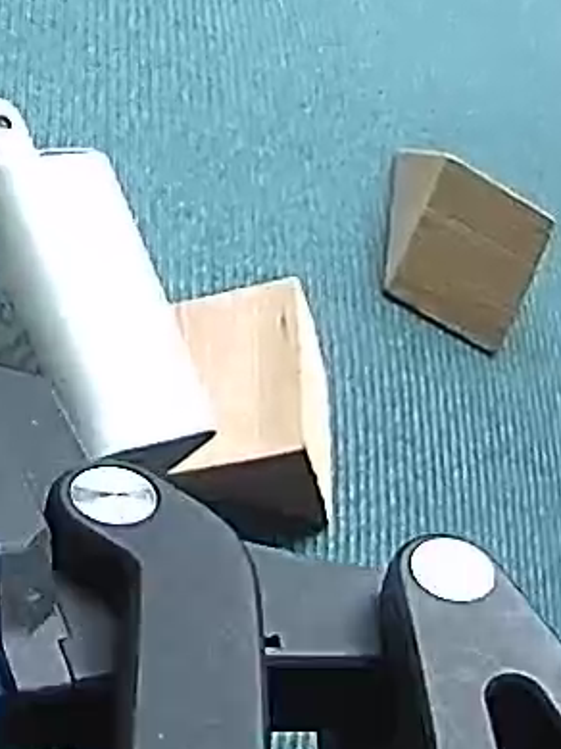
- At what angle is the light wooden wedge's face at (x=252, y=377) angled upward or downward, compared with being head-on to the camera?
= Up by 28°
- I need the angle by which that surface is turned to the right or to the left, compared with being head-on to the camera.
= Left by 11°
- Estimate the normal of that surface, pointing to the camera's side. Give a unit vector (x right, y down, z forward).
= [-0.14, -0.47, -0.87]
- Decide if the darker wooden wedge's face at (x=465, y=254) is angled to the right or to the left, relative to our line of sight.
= Right
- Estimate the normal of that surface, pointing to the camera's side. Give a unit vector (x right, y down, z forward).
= [0.30, 0.20, -0.93]
